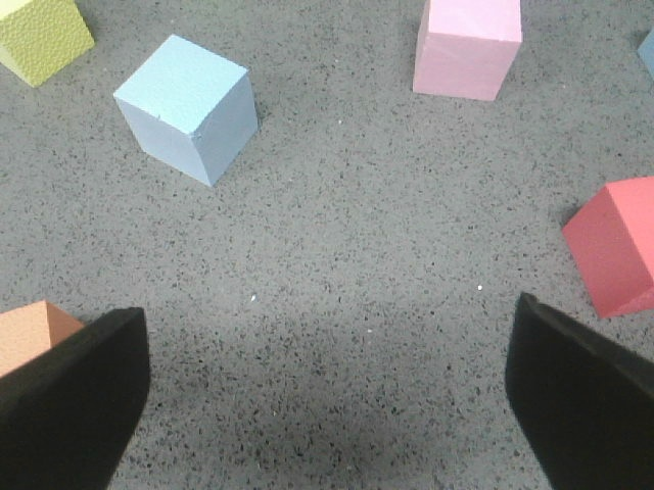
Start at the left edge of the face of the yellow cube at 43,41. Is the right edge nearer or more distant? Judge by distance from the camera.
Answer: more distant
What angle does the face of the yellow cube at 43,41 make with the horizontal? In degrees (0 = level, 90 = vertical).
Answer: 89°
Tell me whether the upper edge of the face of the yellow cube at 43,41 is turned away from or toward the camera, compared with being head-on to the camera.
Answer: toward
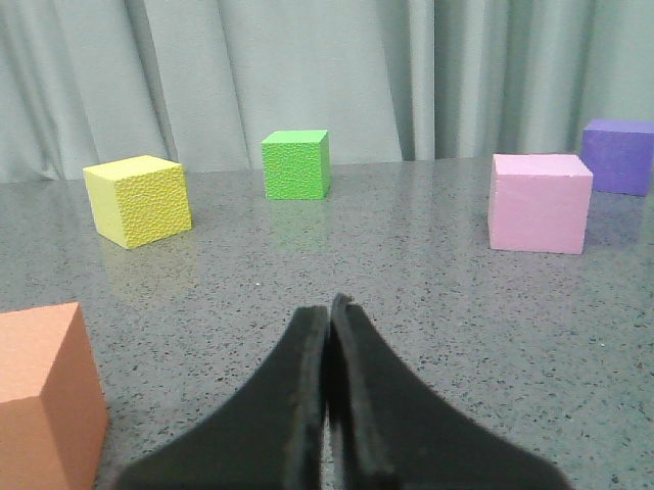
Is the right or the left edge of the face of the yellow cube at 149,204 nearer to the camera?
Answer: left
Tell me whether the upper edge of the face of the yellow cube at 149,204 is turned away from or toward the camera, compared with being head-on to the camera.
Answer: toward
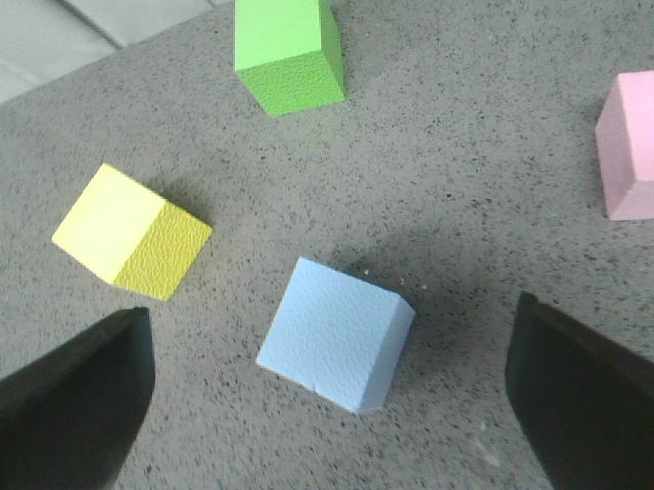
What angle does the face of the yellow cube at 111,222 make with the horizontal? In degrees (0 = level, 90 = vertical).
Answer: 1°
